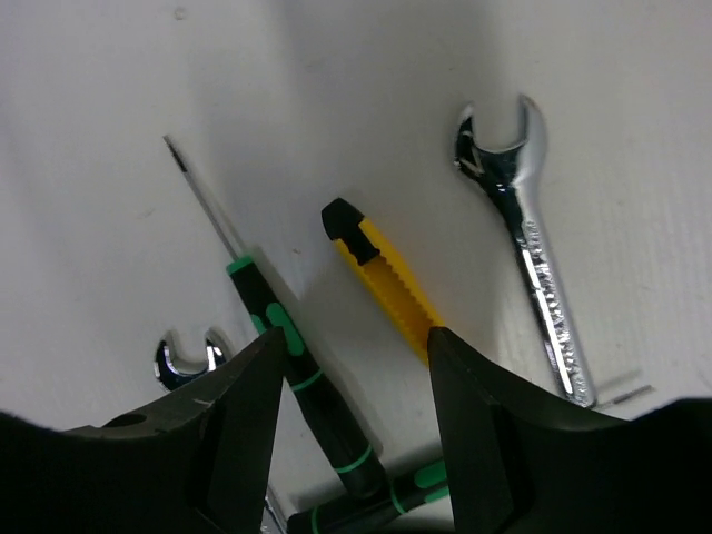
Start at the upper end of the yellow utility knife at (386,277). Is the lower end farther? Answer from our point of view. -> yes
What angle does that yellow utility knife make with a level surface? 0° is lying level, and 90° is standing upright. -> 0°
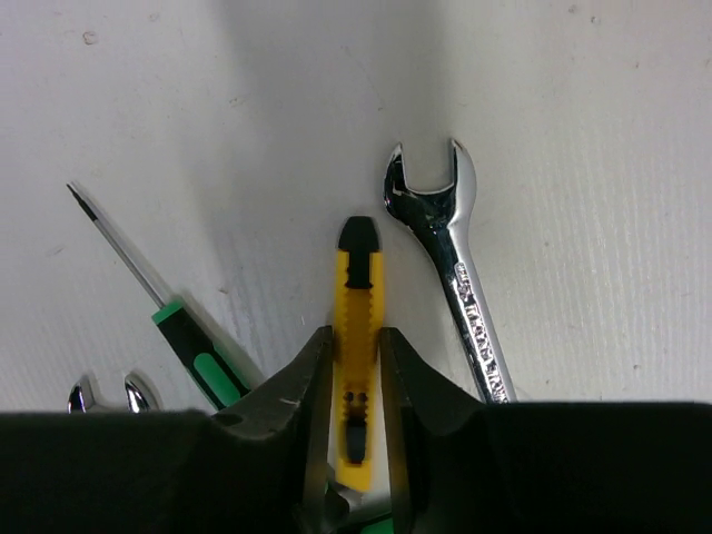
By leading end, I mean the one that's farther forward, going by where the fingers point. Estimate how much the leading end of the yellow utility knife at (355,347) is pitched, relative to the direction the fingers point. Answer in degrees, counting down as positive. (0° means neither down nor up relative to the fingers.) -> -53
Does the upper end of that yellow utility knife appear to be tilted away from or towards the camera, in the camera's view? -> towards
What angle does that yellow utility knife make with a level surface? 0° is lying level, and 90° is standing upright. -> 3°
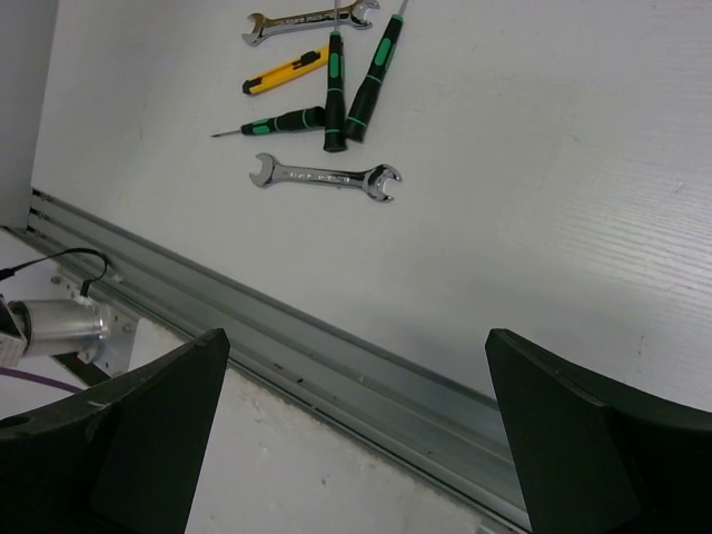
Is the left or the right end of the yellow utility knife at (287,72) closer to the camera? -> right
